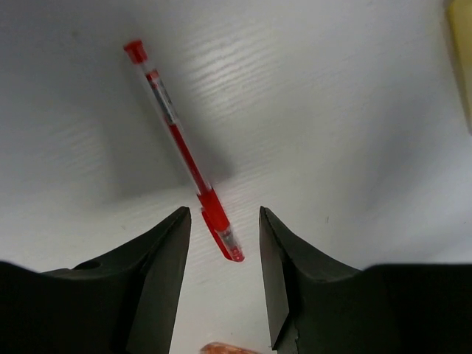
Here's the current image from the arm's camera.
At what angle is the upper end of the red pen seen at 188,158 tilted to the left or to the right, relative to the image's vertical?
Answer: 24° left
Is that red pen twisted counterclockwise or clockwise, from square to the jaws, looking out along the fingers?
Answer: CCW
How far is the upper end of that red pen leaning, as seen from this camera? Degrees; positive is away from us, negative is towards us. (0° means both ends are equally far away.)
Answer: -31
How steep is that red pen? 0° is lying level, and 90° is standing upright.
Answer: 2°
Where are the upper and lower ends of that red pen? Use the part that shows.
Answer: 135,40 and 235,264
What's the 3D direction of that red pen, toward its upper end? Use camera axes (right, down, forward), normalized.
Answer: x=-0.28, y=-0.79, z=-0.55
